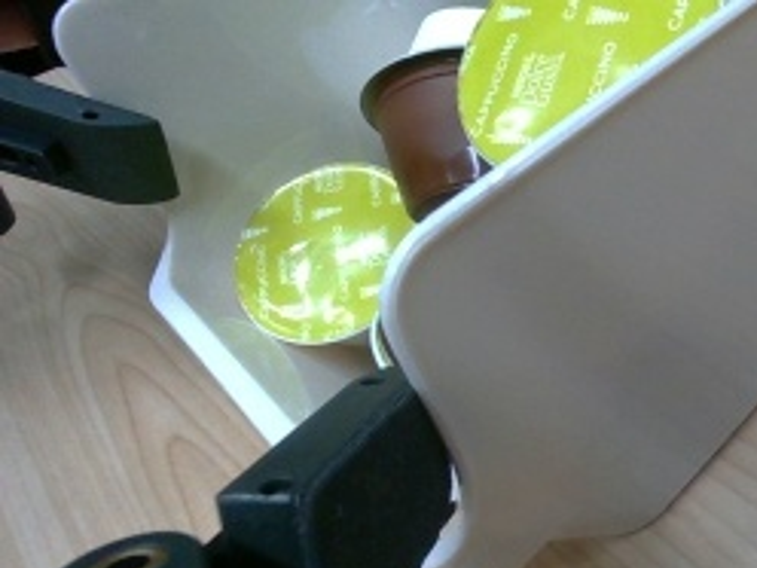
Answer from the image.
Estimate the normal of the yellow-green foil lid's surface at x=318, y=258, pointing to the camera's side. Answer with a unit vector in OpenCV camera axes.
[-0.47, -0.39, -0.79]
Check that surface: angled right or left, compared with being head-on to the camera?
left
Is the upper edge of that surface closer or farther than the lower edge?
farther
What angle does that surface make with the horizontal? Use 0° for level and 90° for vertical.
22 deg
